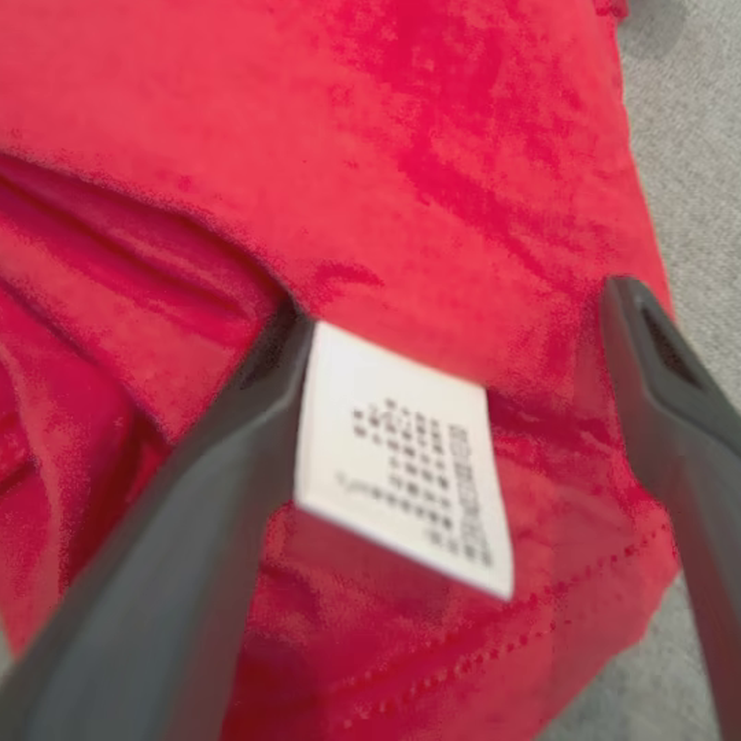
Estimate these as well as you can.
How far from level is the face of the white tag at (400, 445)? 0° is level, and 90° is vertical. 29 degrees
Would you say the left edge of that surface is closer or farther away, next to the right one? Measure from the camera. closer
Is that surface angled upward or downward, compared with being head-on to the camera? up
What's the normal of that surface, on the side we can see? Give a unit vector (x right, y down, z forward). (0.43, -0.66, -0.62)
